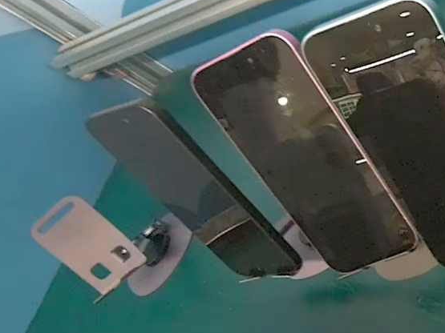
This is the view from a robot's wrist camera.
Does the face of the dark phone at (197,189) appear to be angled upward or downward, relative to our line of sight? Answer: down
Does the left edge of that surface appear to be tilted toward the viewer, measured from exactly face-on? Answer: no
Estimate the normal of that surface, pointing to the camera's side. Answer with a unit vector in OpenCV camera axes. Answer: x=-0.56, y=0.63, z=-0.53
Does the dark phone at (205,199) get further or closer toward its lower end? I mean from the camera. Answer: further
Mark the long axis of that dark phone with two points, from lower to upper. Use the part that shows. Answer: (285,282) and (112,103)
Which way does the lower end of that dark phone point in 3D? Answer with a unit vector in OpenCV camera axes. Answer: x=0.61, y=0.75, z=0.26
